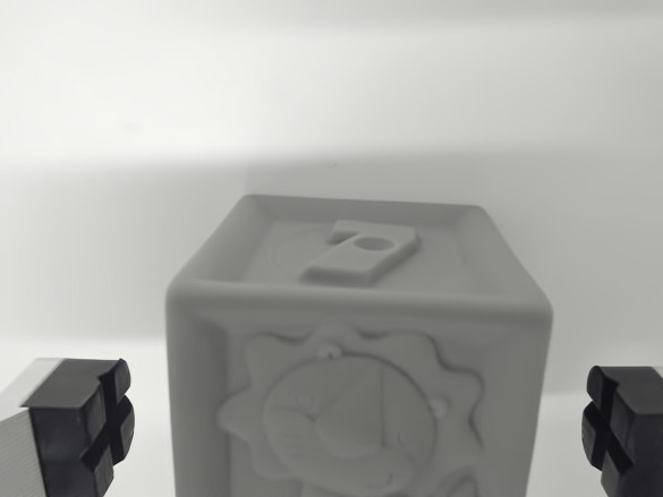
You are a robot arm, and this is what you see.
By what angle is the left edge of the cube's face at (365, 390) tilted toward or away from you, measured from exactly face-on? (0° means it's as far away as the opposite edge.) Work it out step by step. Normal (right, down, forward): [-0.06, 0.30, -0.95]
Result: 0°
